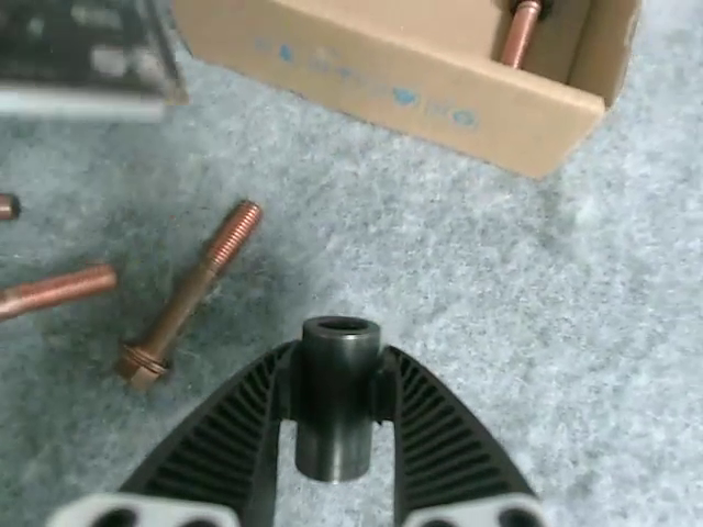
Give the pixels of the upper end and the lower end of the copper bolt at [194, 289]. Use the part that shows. [255, 203] and [127, 383]
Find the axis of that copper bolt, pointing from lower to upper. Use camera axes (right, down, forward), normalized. [0.50, -0.82, 0.28]
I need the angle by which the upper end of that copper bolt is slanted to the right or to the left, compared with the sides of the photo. right by 35 deg
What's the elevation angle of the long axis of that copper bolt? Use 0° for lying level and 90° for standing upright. 3 deg
